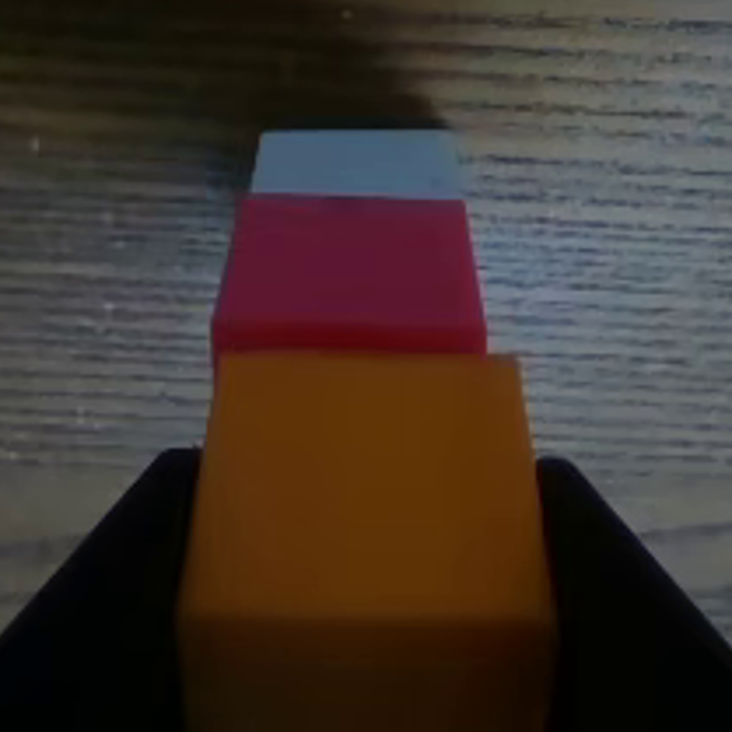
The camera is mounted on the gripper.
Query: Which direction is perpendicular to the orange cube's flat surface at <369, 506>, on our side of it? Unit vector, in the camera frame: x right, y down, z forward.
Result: x=0.02, y=-0.63, z=-0.78
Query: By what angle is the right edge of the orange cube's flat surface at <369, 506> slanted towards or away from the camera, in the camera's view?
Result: Away by 2 degrees
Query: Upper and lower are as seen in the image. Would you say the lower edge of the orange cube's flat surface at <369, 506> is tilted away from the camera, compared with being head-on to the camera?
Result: No
